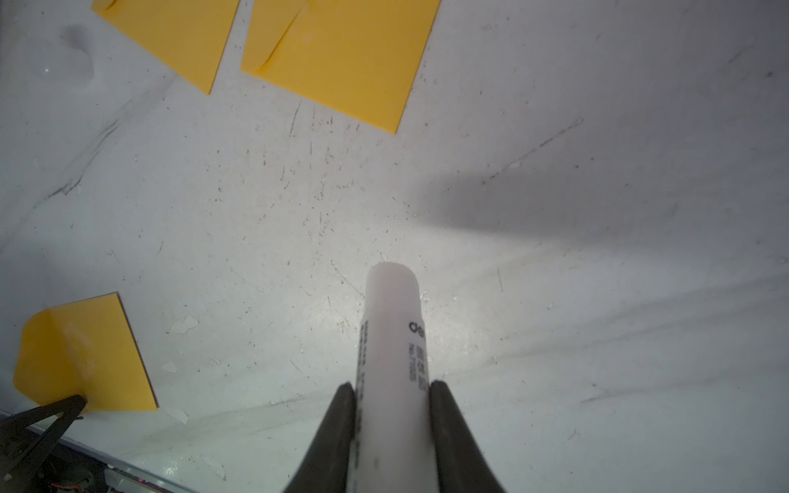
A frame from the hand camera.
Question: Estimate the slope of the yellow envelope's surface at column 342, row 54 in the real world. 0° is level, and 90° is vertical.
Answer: 0 deg

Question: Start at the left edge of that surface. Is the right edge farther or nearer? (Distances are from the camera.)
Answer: nearer

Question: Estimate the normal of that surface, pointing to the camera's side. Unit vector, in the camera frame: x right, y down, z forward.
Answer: x=-0.24, y=0.21, z=-0.95

